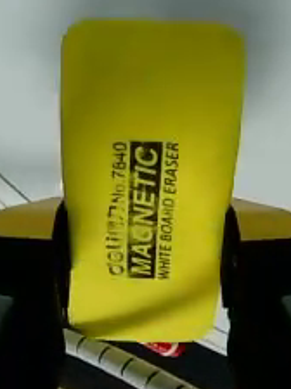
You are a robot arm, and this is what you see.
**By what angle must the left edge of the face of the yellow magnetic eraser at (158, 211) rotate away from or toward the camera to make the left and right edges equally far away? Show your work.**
Normal (right, down, forward): [0.04, 0.40, -0.92]
Result: turn it 4 deg away from the camera

